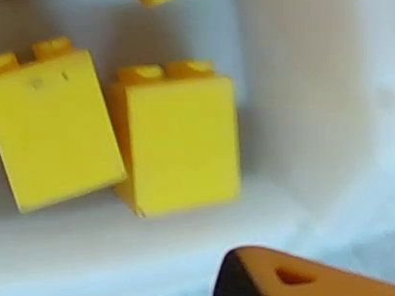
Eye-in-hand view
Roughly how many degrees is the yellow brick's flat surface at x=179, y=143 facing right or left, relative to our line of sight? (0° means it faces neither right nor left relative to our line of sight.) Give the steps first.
Normal (right, down, forward): [0.33, 0.15, -0.93]
Result: right by 18°

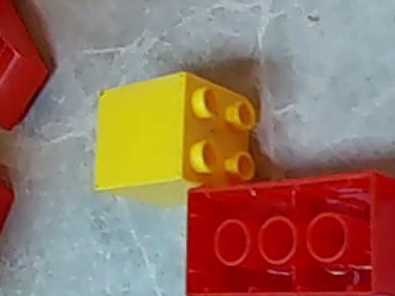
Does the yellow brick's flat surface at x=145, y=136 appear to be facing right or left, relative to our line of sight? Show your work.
Normal (right, down, forward): [-0.66, -0.19, -0.72]
Result: left

